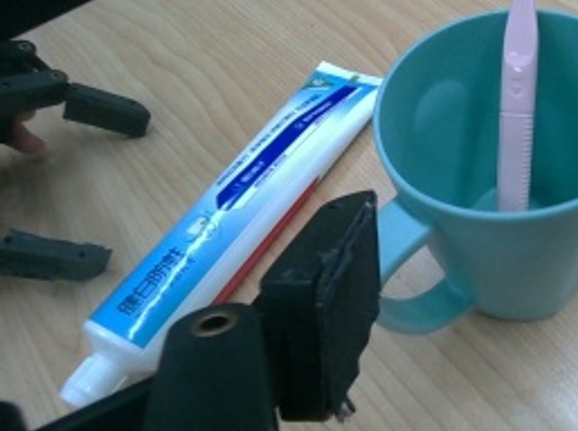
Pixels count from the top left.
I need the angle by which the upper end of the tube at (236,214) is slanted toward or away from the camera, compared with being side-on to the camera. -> 20 degrees away
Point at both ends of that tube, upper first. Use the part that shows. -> (367,69) and (68,403)
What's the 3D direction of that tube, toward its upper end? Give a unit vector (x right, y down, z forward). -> (0.57, -0.75, 0.35)
